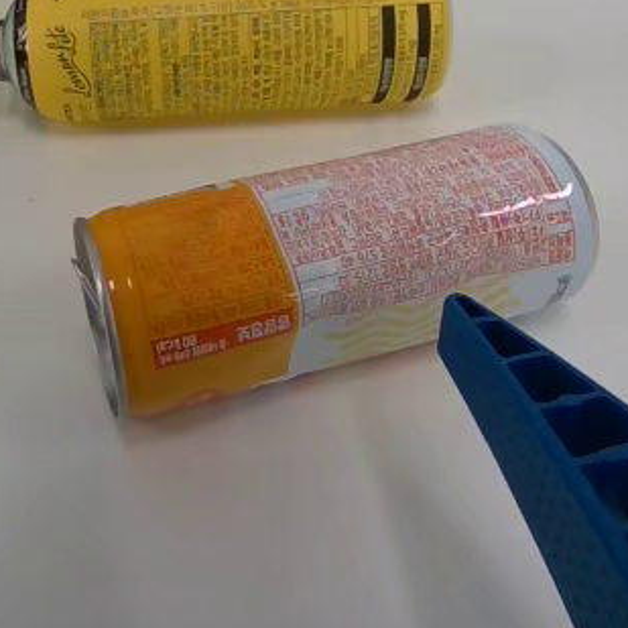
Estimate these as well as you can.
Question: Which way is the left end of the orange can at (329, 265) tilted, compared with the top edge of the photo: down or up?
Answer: down

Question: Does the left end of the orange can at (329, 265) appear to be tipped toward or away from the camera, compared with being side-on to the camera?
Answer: toward

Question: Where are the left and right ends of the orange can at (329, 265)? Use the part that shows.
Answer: (90, 330) and (589, 192)

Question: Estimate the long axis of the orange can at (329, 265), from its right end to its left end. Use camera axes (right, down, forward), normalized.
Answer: (-0.91, 0.28, -0.32)

